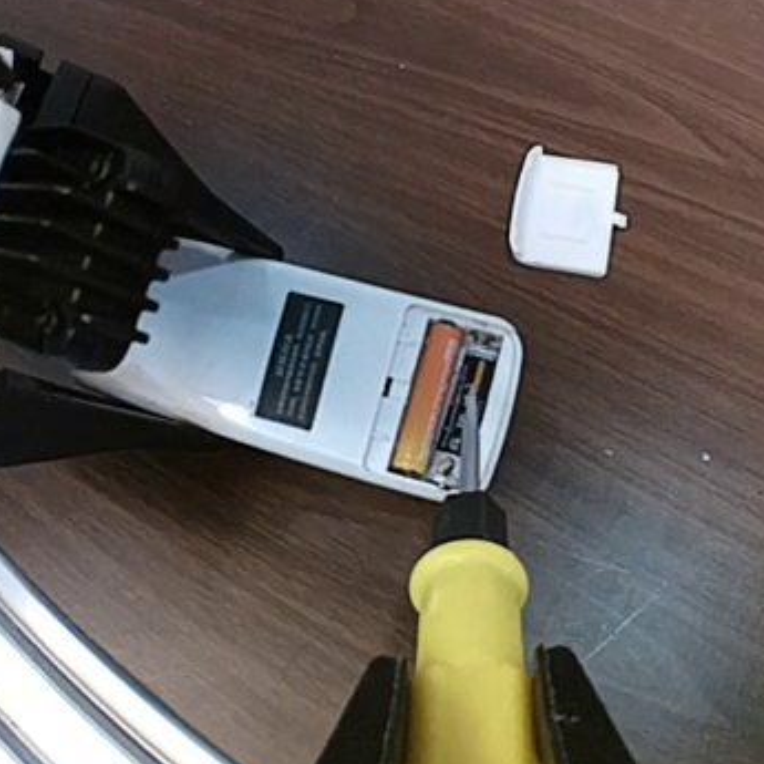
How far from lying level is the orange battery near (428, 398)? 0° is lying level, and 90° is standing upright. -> 17°.
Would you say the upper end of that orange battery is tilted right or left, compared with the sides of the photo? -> Right.
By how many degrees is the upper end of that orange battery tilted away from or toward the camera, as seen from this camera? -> 3° away from the camera.
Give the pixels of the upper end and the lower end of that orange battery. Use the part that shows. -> (450, 323) and (406, 474)
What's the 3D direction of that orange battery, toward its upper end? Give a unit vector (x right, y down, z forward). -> [0.29, -0.96, 0.06]
